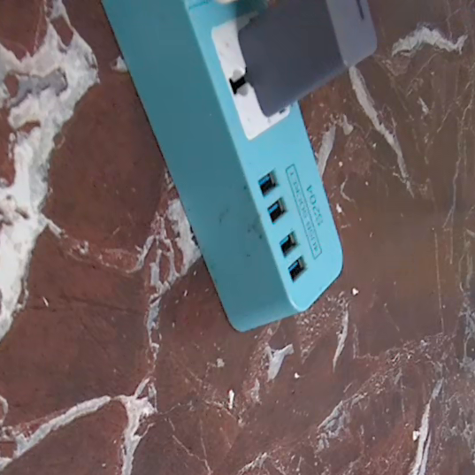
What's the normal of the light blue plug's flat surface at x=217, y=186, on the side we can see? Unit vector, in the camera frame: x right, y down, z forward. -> x=-0.46, y=0.32, z=-0.83
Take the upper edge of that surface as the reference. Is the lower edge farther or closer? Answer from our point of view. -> Farther
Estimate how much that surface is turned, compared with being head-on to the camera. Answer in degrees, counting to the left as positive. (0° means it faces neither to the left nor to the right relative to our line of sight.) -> 30
